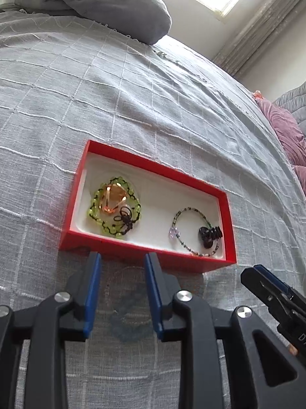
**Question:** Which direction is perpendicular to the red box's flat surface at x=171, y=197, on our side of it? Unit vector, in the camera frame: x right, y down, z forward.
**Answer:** x=0.50, y=-0.36, z=-0.79

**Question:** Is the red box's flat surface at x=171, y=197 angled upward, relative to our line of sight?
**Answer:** Yes.

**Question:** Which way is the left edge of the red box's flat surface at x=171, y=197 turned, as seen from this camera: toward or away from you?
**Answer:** Toward.

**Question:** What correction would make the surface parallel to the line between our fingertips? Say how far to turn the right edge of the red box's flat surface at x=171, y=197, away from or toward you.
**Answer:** Turn it 21 degrees toward me.

